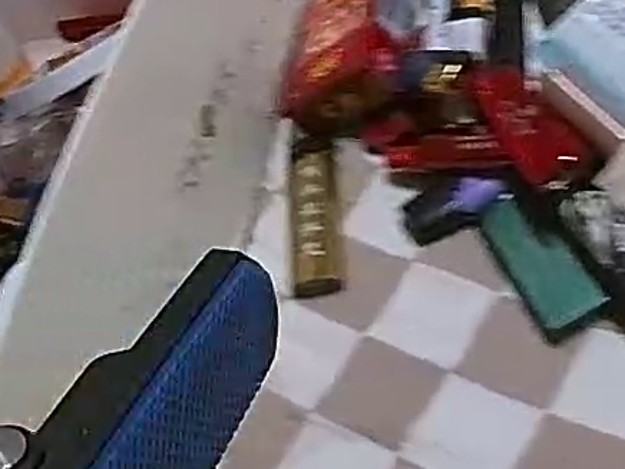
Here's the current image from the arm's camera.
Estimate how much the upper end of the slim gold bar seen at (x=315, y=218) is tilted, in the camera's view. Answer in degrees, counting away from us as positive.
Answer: 38
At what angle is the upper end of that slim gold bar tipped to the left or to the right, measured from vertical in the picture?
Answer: 2° left.
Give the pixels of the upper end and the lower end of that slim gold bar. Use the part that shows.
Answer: (x=312, y=138) and (x=319, y=298)
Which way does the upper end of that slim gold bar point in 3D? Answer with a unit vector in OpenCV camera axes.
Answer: x=-0.02, y=-0.80, z=0.60
